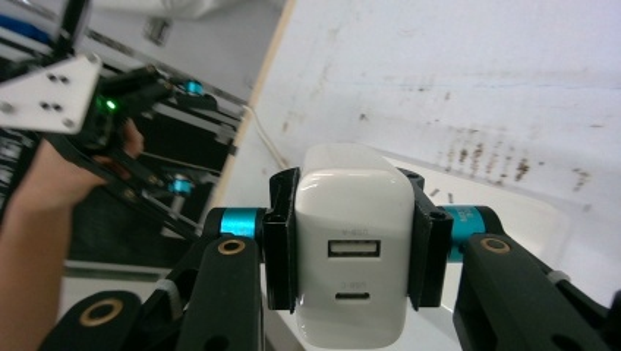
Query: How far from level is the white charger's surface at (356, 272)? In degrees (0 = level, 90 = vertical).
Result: 58 degrees
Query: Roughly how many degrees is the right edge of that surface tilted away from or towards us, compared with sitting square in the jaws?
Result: towards by 1 degree
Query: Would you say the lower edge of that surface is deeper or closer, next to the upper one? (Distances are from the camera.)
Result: deeper
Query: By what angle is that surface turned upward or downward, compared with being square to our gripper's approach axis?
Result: up by 6 degrees
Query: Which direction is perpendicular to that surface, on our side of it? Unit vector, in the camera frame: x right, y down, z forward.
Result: [-0.01, 0.21, -0.98]
